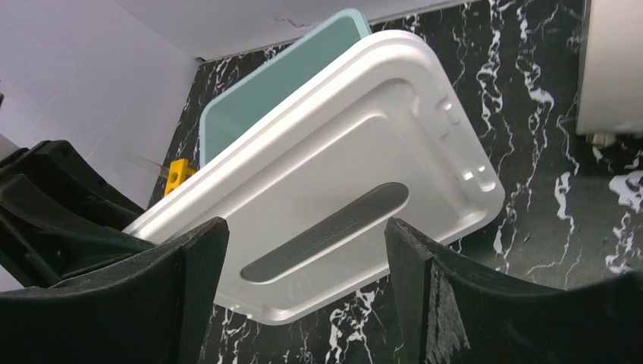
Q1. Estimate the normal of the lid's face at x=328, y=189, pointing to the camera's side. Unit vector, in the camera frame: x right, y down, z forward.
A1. (0.16, 0.67, -0.73)

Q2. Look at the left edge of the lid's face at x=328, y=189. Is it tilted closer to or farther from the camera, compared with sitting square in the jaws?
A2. Closer.

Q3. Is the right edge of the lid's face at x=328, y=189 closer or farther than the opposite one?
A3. Farther.

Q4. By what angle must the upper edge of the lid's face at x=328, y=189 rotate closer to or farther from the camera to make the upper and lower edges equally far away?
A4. Turn it 44° farther from the camera.

